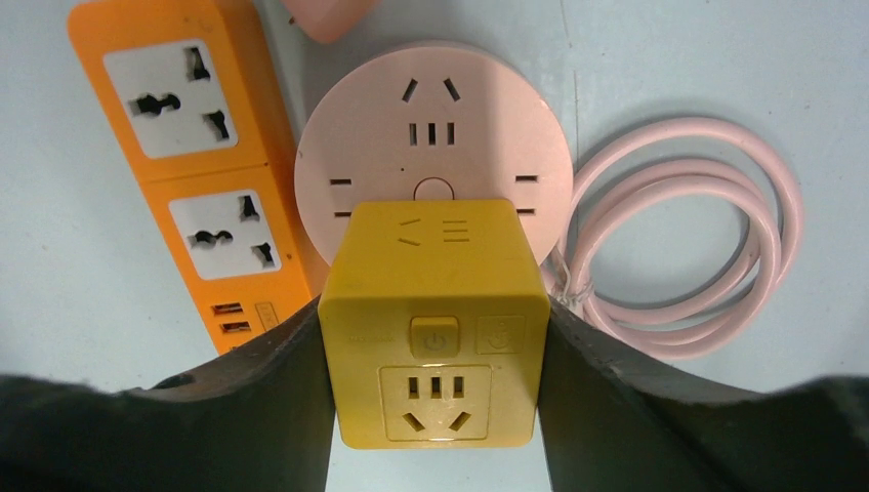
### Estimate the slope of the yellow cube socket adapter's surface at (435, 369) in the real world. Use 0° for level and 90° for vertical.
5°

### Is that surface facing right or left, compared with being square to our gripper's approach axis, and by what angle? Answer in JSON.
{"direction": "none", "degrees": 0}

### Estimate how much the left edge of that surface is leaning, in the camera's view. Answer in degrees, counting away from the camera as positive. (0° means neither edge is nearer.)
0

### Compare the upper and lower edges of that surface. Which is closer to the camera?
the upper edge

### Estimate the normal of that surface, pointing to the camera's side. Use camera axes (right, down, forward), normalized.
(-0.01, 0.38, -0.92)

